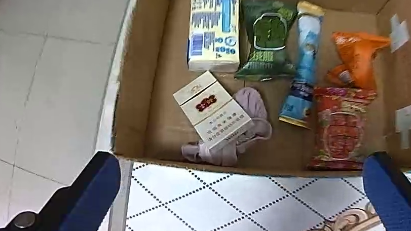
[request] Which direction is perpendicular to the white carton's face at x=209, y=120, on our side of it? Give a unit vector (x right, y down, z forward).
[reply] (-0.37, -0.55, -0.75)
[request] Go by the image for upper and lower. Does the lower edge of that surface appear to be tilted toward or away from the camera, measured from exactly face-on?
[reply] Toward the camera.
